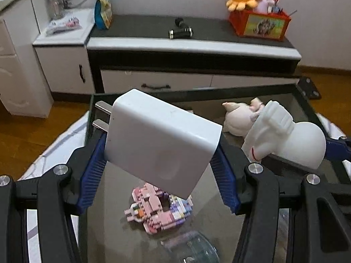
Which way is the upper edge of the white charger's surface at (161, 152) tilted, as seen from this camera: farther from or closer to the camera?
Closer.
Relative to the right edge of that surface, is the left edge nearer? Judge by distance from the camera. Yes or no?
No.
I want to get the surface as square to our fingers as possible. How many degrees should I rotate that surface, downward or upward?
Turn it up by 3°.
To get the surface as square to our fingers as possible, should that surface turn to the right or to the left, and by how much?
Turn it right by 22°.
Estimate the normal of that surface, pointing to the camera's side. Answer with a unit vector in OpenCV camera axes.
[-0.28, 0.52, -0.81]
